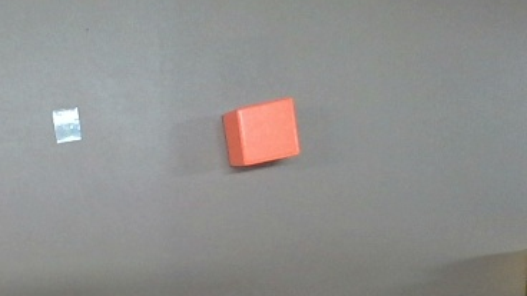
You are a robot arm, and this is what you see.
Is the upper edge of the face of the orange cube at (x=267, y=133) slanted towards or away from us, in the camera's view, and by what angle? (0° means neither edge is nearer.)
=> Towards by 2 deg.
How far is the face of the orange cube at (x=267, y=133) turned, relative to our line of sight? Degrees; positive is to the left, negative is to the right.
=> -18
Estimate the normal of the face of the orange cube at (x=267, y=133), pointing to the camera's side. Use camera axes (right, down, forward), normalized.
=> x=0.31, y=0.06, z=-0.95
